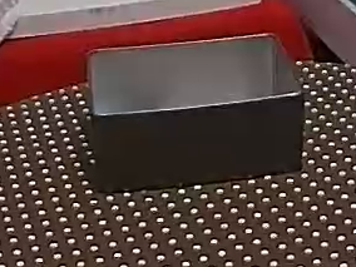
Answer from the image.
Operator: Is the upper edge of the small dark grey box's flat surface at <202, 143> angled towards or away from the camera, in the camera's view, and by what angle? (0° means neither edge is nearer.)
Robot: Towards by 35°.
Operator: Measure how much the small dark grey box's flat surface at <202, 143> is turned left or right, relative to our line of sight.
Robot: Right by 11°.
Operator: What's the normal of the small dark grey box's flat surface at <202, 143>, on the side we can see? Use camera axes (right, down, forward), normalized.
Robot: (0.13, 0.56, -0.82)
